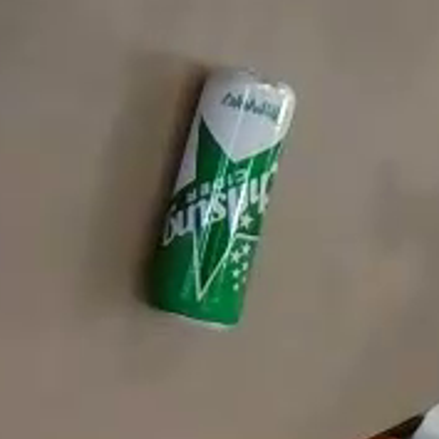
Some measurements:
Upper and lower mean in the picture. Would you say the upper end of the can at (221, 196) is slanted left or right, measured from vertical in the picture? right
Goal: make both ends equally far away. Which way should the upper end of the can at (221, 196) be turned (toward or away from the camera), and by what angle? turn it 4° away from the camera
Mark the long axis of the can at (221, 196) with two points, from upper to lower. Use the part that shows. (258, 75) and (190, 319)
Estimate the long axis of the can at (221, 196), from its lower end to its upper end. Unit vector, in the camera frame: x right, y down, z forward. [0.26, -0.96, -0.09]
